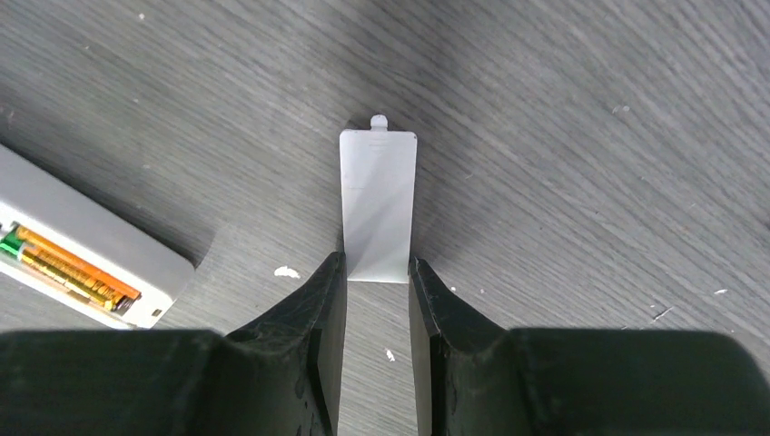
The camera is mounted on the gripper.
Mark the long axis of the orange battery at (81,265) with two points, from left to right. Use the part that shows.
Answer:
(15,228) and (138,297)
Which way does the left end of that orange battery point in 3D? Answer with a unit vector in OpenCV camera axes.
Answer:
(-0.76, -0.59, -0.29)
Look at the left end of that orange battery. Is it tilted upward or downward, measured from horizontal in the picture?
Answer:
up
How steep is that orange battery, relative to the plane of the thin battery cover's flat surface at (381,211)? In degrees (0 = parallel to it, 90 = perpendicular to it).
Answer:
4°
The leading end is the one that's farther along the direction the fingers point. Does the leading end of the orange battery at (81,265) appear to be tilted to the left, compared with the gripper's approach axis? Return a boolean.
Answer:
true
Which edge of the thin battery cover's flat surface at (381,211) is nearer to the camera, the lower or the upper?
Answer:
upper
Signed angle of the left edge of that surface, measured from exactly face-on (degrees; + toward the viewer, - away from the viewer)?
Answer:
-2
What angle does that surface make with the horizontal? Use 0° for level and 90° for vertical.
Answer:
2°
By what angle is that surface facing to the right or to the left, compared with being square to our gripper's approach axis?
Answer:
left by 1°
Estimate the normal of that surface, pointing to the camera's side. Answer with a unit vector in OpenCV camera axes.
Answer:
(-0.02, 0.56, -0.83)
